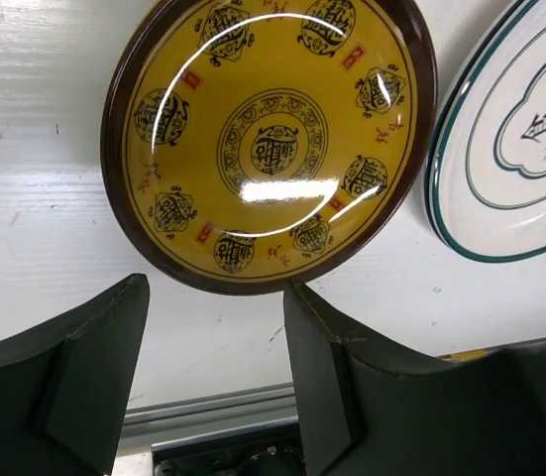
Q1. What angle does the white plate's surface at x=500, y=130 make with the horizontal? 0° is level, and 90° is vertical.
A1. 3°

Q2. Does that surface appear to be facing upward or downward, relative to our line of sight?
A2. down

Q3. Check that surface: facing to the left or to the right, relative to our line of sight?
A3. right

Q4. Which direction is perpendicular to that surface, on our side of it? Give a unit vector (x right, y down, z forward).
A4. x=0.36, y=0.50, z=-0.79

